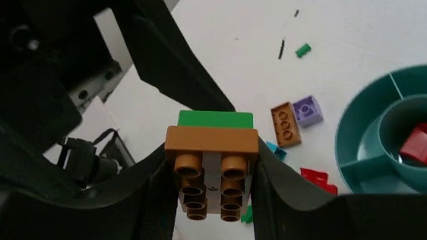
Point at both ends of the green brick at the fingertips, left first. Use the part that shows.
(x=178, y=118) and (x=252, y=120)

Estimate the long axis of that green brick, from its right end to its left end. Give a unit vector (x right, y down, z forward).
[-1.00, -0.03, 0.00]

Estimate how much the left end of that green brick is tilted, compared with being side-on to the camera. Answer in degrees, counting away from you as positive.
-1

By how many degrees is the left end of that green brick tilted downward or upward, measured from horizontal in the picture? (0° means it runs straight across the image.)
up by 2 degrees

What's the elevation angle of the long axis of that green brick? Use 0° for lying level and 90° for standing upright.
38 degrees

